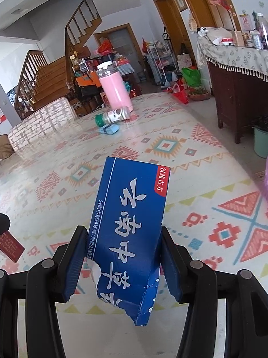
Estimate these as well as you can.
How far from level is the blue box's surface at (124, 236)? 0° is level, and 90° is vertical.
31 degrees
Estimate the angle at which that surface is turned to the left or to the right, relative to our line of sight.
13 degrees left
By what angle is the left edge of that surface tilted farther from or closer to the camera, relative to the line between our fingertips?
15 degrees farther
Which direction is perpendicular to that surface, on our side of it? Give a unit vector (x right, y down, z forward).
[-0.18, -0.30, -0.94]
